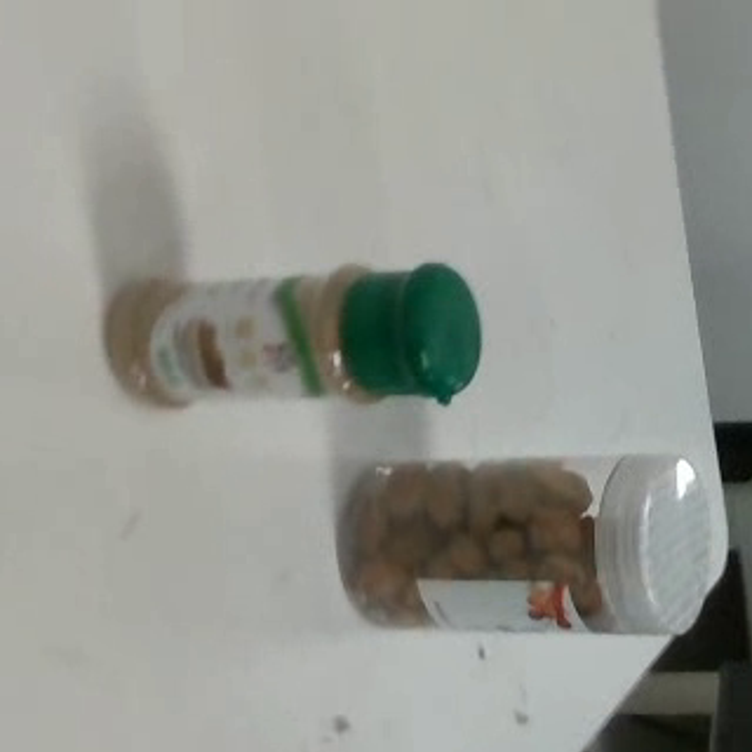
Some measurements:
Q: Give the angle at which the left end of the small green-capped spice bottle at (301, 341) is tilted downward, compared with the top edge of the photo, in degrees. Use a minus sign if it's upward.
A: 1
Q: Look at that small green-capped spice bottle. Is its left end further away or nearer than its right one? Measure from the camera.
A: Further away
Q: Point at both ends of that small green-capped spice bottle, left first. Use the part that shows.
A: (106, 346) and (481, 337)
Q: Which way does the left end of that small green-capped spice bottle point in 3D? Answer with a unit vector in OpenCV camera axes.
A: (-0.85, 0.03, 0.53)
